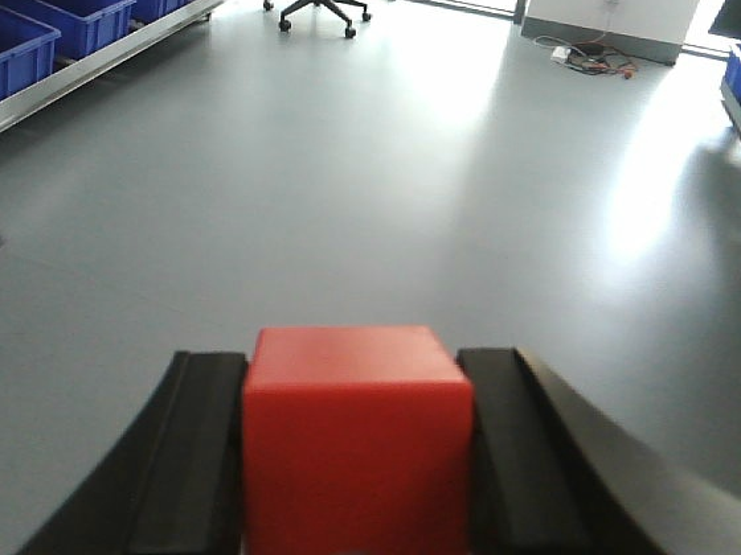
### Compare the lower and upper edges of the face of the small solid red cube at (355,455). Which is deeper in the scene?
The lower edge

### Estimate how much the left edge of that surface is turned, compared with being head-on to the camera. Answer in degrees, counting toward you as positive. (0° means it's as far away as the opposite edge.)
3

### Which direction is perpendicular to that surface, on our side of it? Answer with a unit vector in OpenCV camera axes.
(0.07, 0.30, -0.95)

